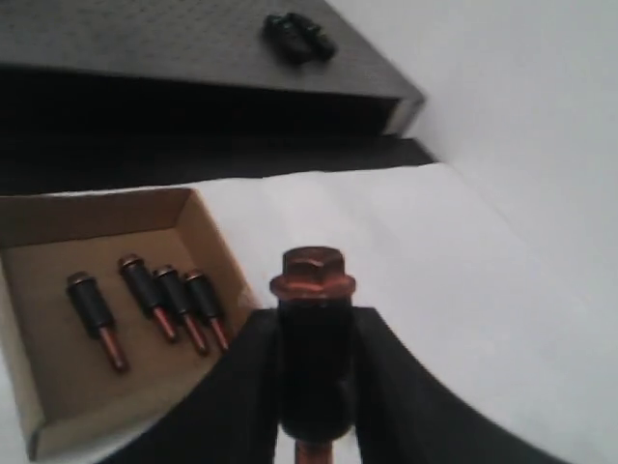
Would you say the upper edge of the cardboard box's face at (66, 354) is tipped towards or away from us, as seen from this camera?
Away

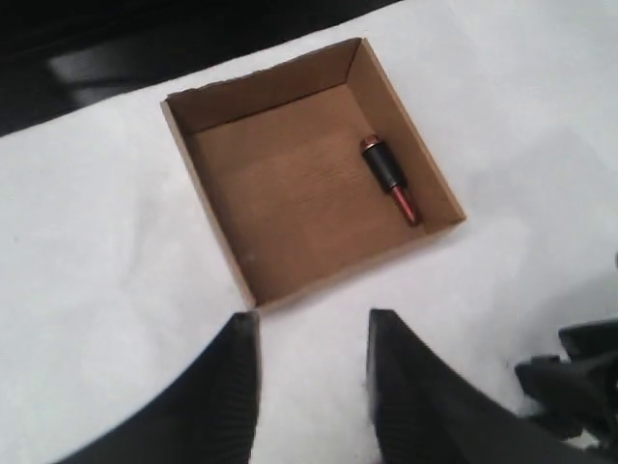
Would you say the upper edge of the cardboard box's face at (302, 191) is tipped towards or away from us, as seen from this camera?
Away

